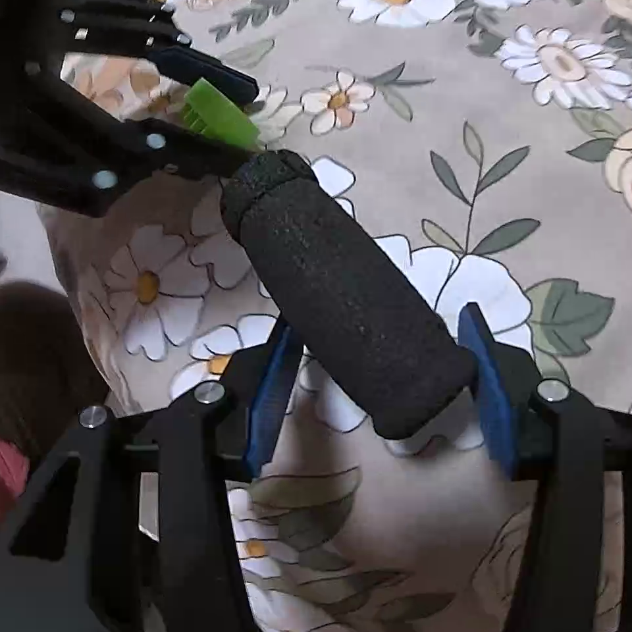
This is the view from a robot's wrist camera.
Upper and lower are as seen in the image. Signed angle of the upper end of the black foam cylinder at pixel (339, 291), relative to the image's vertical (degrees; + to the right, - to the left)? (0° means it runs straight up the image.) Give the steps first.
Ends: upper (244, 164); lower (440, 411)
Result: -38
